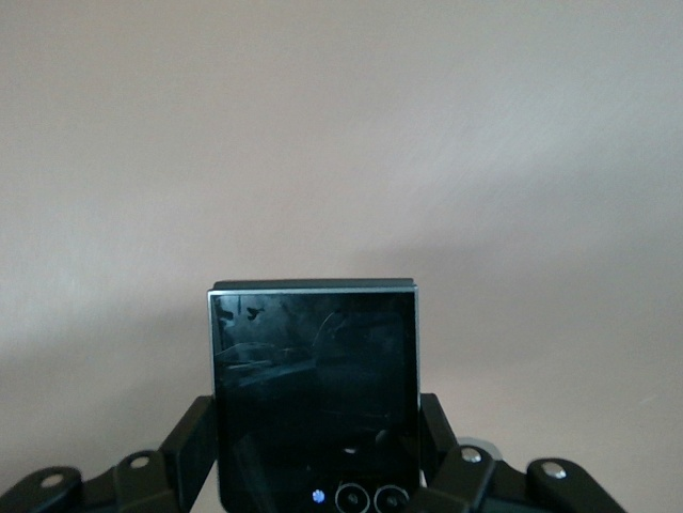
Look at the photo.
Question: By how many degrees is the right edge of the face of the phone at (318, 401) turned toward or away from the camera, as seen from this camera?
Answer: Toward by 6°

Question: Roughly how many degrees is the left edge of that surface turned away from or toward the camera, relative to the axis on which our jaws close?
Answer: Away by 3°

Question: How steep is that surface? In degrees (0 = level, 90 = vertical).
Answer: 6°

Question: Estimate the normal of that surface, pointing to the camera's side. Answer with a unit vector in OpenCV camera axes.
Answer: x=-0.05, y=0.02, z=-1.00

